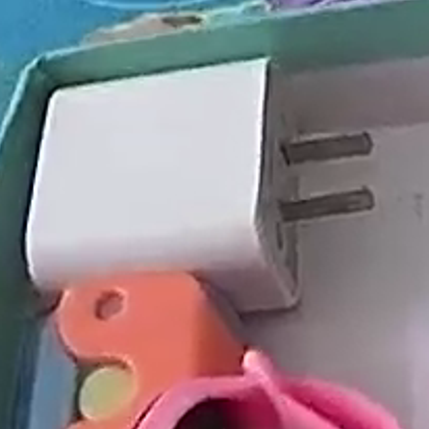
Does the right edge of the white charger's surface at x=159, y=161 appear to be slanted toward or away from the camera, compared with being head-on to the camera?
toward

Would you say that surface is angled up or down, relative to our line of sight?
up

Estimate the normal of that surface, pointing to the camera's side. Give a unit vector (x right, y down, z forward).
(-0.29, -0.55, -0.78)

